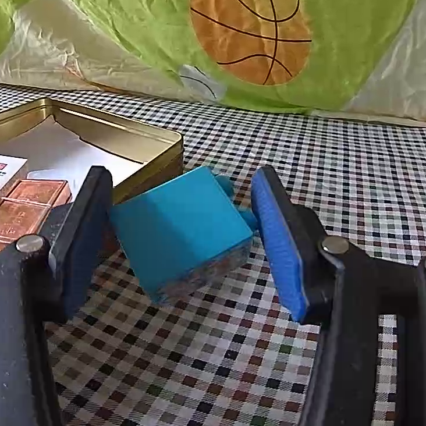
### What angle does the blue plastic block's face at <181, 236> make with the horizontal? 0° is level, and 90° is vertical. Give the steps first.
Normal (right, down, forward): x=0.05, y=-0.43, z=-0.90
Up: x=0.05, y=-0.78, z=-0.62
Result: 26 degrees

